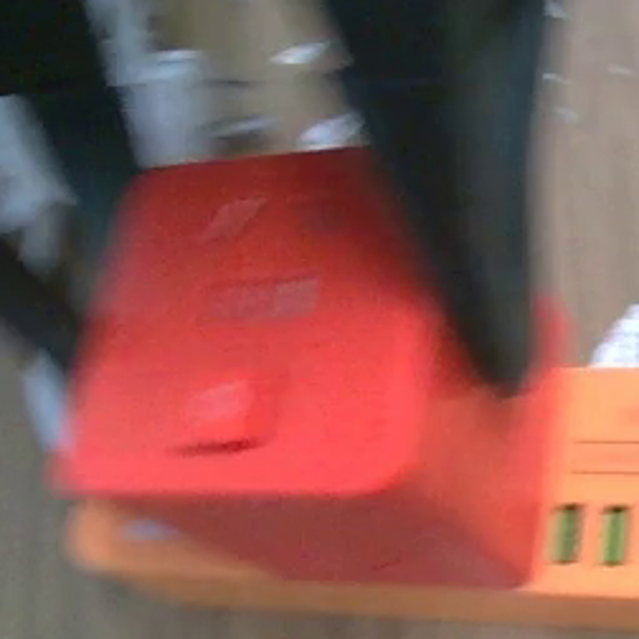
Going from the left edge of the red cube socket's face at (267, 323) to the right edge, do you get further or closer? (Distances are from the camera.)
Closer.
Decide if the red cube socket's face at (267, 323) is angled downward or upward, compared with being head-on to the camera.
Up.
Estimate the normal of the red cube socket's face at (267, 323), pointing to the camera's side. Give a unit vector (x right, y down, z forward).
x=-0.49, y=-0.37, z=-0.79
